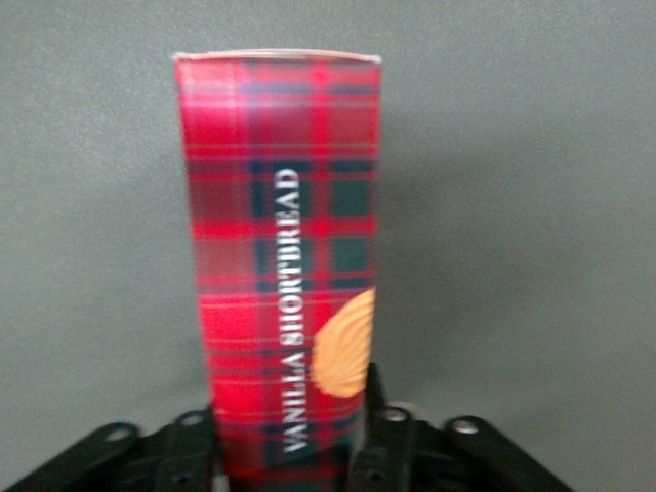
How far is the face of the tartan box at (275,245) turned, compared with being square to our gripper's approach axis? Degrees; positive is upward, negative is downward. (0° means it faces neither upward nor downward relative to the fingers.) -8
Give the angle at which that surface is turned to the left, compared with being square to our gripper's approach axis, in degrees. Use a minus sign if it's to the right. -6
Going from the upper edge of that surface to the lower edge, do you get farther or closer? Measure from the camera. farther
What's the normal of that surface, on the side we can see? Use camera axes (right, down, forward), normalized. (0.10, 0.28, -0.95)
